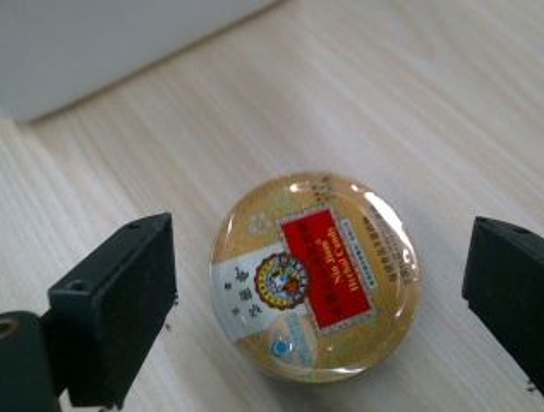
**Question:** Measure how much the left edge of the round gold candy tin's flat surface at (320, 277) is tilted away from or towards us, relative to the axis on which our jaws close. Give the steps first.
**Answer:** Normal (right, down, forward): (0.01, -0.35, -0.94)
Line between the fingertips: (1.00, 0.01, -0.02)
Result: Towards by 2 degrees.

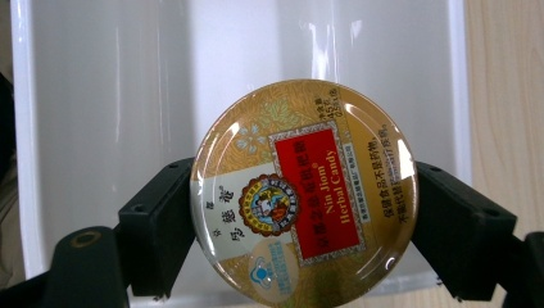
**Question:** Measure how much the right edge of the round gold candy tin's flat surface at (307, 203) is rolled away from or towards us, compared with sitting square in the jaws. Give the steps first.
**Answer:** Normal (right, down, forward): (0.04, -0.04, -1.00)
Line between the fingertips: (1.00, 0.01, 0.01)
Result: Away by 2 degrees.

